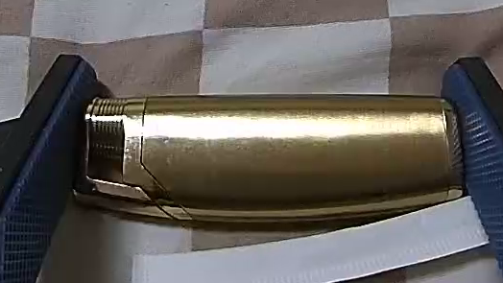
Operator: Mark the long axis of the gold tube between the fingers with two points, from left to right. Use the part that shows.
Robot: (78, 156) and (460, 153)
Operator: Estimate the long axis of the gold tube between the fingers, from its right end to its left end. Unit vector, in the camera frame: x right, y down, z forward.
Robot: (-1.00, 0.00, 0.00)
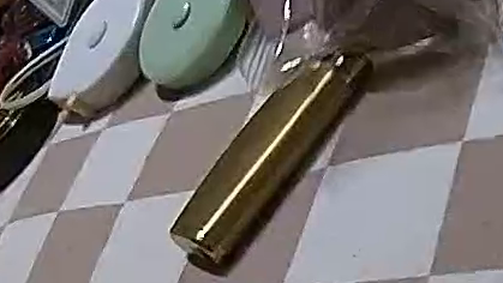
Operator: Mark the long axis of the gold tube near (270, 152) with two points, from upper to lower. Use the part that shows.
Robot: (357, 50) and (191, 259)
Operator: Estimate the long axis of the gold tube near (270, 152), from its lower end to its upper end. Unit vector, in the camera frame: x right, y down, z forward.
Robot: (0.62, -0.73, 0.29)
